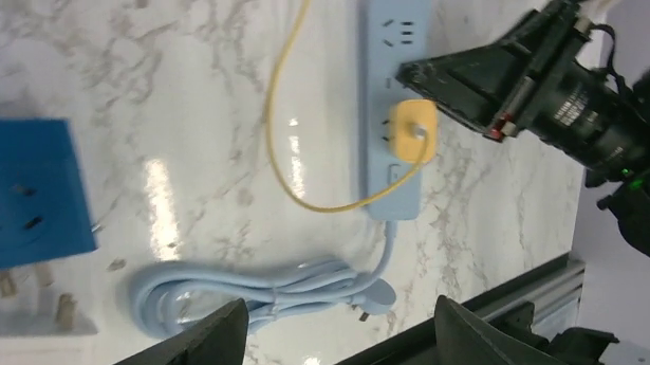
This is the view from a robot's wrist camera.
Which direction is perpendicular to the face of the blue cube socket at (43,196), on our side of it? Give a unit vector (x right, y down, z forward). (0.63, 0.07, -0.78)
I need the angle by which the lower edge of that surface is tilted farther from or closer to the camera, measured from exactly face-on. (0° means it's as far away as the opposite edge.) farther by 5 degrees
